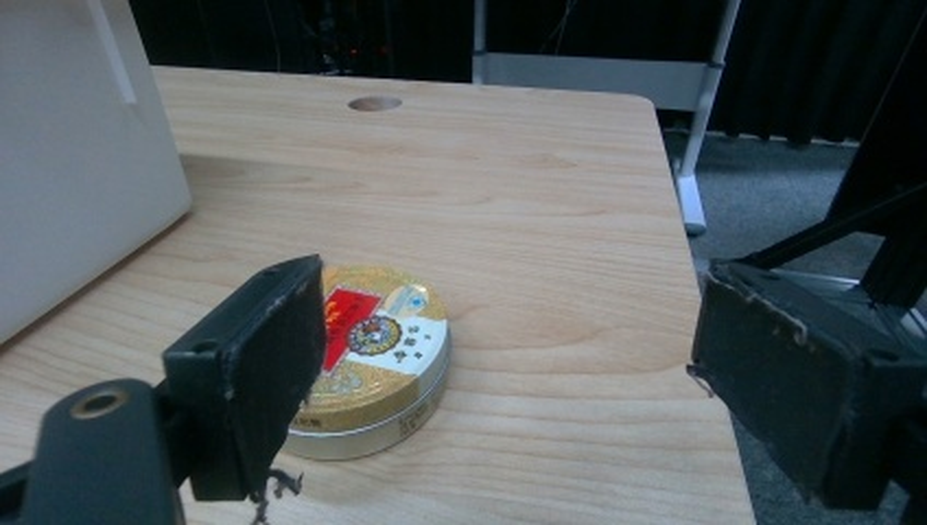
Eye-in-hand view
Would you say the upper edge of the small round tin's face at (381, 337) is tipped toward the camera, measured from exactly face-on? no
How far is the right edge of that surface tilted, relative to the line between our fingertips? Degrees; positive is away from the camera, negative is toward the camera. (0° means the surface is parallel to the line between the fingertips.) -1
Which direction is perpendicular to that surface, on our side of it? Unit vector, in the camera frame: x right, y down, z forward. [-0.01, -0.82, -0.58]
